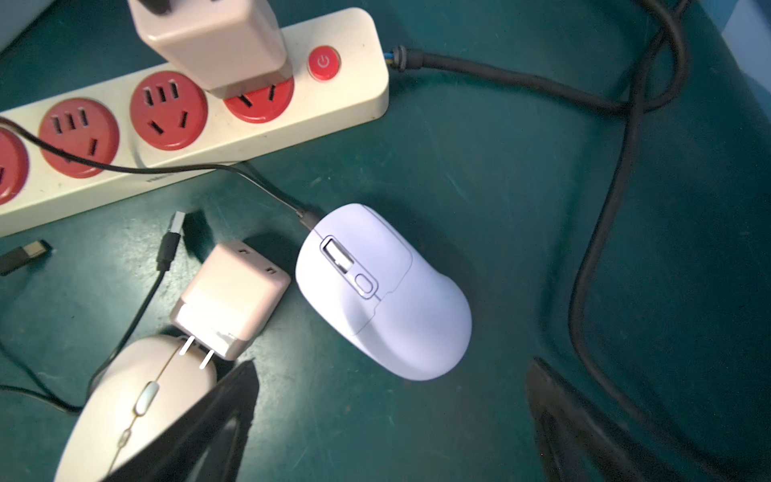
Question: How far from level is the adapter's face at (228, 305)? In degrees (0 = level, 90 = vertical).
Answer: 8°.

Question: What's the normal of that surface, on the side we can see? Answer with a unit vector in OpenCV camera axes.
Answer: (0.17, -0.02, -0.98)

